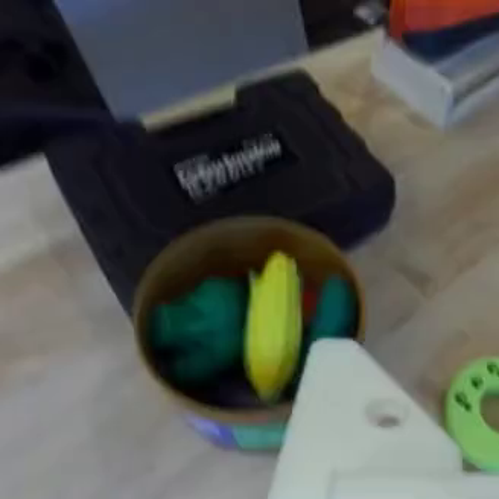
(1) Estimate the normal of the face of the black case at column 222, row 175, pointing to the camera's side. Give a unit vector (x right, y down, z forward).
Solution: (-0.08, -0.57, -0.82)
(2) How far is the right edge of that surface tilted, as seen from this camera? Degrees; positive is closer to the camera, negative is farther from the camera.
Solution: 7
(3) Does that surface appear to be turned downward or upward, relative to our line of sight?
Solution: Upward.
